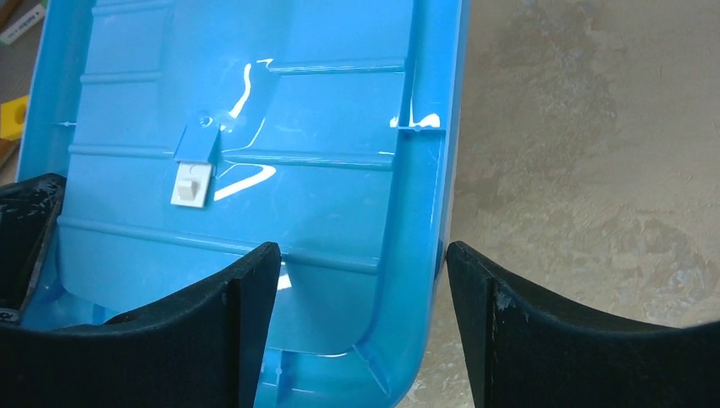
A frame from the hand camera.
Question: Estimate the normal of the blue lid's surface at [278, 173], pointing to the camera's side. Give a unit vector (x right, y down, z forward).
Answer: [-0.32, -0.10, -0.94]

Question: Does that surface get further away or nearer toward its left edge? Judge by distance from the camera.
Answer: Further away.

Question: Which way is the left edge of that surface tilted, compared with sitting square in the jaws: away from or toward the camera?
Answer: Away from the camera.

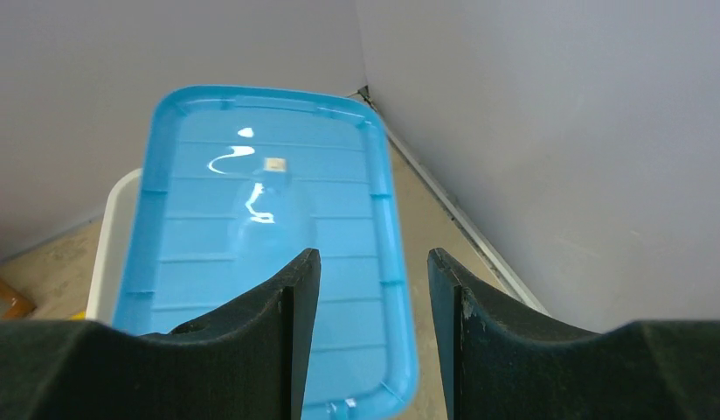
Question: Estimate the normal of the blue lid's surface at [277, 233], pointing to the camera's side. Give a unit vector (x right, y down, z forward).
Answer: [0.12, -0.44, -0.89]

